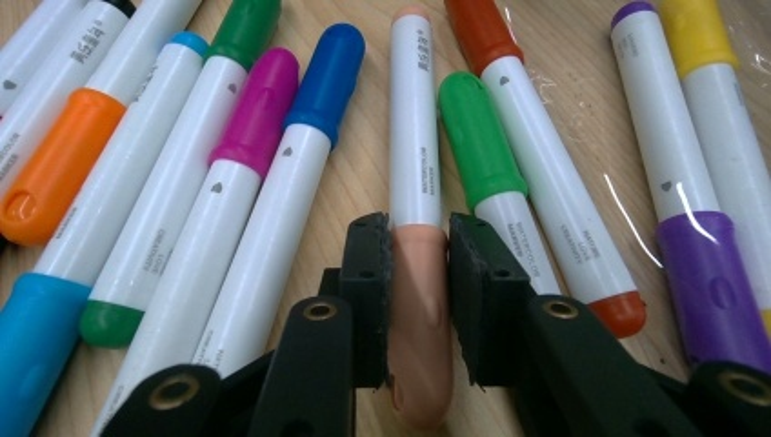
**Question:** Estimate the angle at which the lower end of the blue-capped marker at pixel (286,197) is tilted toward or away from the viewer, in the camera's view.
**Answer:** 27 degrees toward

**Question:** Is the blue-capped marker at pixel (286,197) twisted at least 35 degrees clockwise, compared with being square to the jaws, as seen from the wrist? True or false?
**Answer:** false

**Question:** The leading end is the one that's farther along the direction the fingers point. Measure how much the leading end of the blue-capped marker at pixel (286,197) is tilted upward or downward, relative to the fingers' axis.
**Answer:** 48 degrees up

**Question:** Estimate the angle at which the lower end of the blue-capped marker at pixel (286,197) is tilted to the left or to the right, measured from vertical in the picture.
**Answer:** 21 degrees left

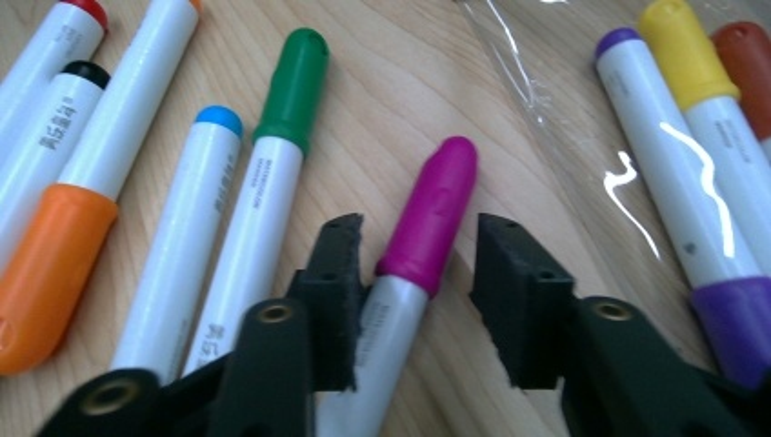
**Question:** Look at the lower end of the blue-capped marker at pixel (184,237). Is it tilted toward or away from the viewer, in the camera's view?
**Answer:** toward

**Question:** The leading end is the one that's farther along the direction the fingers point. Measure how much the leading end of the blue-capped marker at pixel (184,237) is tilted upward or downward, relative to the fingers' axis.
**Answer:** 49 degrees up

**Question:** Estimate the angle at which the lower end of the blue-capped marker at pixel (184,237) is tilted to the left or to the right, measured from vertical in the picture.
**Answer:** 17 degrees left

